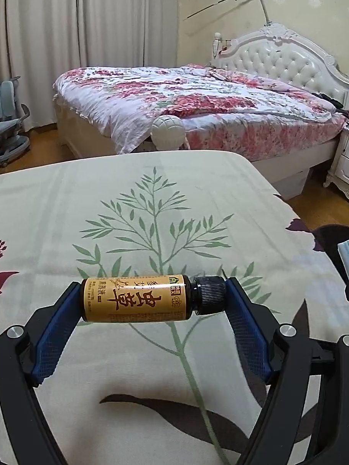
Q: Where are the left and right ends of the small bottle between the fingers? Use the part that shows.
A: <79, 302> and <225, 292>
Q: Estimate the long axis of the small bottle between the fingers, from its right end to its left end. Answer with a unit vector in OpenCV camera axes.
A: (-0.99, 0.06, -0.13)
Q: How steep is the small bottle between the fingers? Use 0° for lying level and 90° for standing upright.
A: 1 degree
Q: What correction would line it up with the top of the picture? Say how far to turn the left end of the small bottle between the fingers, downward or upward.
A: turn it upward by 4 degrees
